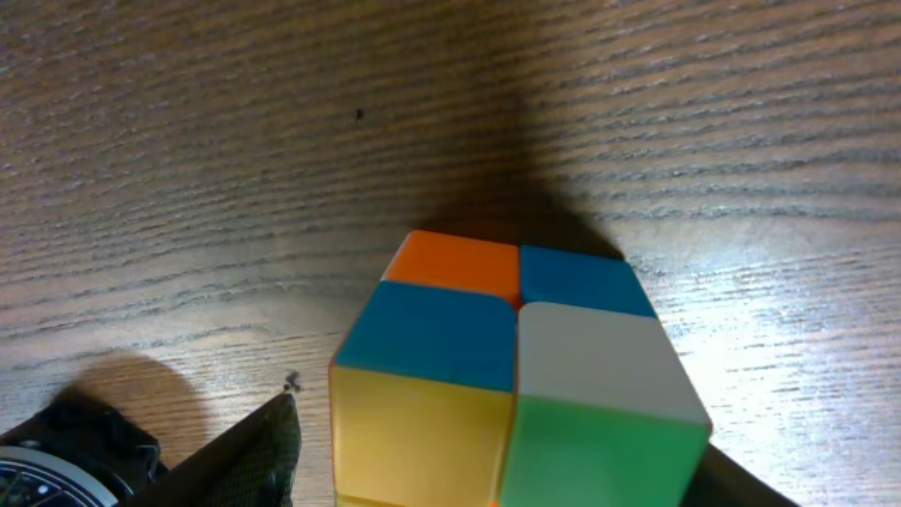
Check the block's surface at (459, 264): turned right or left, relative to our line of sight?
Right.

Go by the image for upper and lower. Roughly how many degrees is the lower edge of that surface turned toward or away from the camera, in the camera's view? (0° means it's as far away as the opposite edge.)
Toward the camera by 62°.

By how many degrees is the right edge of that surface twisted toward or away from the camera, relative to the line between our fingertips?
Away from the camera by 5°.

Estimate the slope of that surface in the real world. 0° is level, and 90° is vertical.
87°.

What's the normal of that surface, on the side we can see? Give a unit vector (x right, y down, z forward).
(0.10, -0.89, -0.45)

